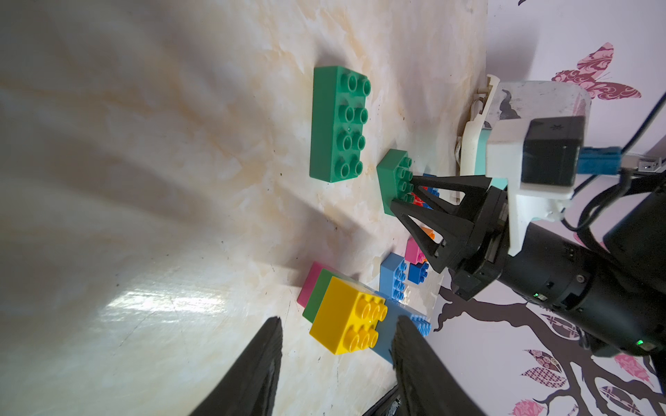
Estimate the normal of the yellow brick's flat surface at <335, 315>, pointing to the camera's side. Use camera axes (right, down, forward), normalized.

(-0.41, -0.30, -0.86)

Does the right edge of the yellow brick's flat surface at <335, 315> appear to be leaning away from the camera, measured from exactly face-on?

no

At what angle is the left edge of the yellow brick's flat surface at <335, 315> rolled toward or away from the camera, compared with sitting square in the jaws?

24 degrees away from the camera

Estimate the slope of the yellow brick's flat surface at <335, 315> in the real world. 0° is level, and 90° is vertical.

84 degrees

